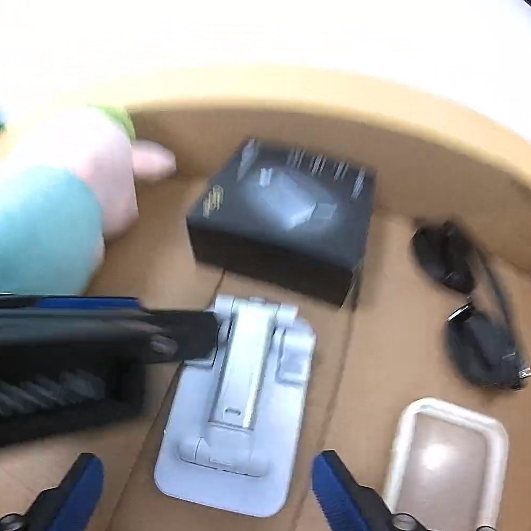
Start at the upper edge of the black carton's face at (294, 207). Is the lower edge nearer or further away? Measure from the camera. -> nearer
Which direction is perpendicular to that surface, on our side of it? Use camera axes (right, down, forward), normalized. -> (0.02, -0.61, -0.80)
